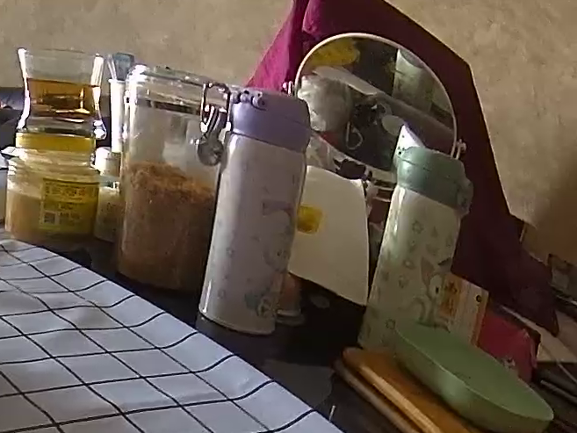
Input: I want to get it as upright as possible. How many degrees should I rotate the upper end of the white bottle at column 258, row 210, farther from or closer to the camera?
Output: turn it closer to the camera by 3 degrees
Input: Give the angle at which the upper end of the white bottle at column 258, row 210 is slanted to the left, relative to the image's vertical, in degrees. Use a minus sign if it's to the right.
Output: -10
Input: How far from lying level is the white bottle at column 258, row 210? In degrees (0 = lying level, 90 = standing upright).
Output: 87 degrees
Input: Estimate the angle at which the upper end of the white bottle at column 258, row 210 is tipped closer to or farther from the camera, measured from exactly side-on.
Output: closer by 6 degrees
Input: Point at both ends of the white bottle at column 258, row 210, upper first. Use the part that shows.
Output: column 275, row 91 and column 232, row 329
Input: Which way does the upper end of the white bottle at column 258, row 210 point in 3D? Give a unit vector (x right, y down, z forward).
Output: [0.26, -0.96, -0.09]
